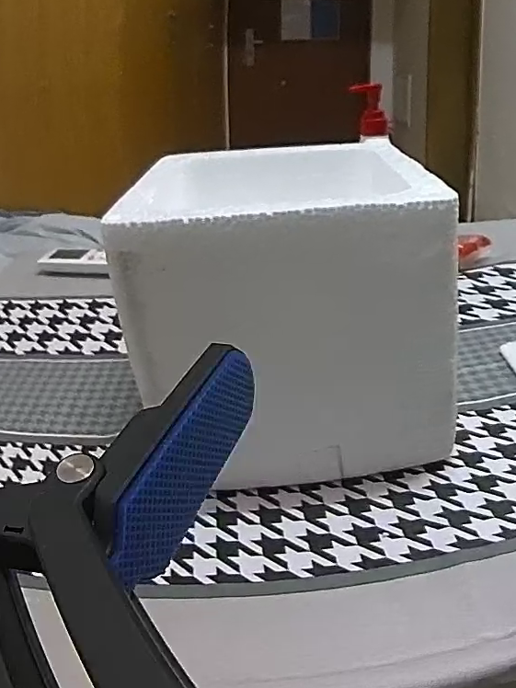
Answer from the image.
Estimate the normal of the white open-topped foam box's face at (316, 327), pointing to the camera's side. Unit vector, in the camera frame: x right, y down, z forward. (0.00, 0.48, -0.88)
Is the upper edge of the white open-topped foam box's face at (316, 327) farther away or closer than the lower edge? closer
